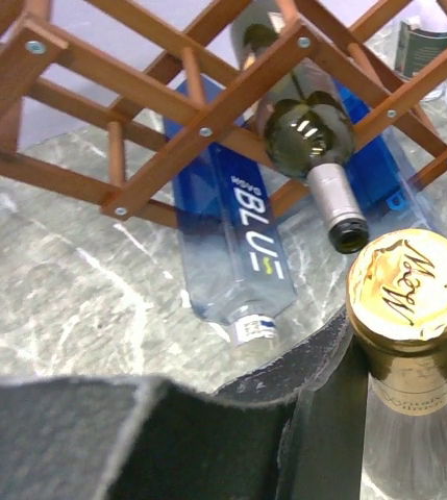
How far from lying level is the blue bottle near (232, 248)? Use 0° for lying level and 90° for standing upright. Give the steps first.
Ends: lower (255, 349); upper (209, 144)
Axis, upper to lower (right, down, forward): x=0.15, y=0.81, z=-0.56
Up: x=-0.16, y=-0.61, z=-0.77
Result: 5°
